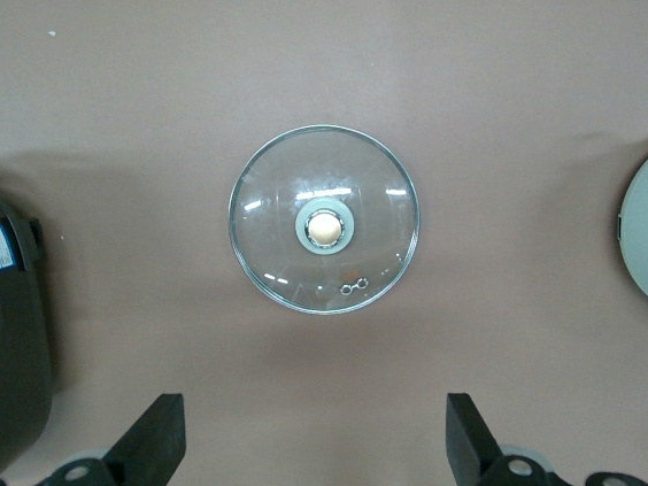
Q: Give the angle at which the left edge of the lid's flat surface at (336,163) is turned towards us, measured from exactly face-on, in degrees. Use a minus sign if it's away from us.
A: 0
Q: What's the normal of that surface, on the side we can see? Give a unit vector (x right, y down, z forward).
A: (-0.02, 0.14, -0.99)
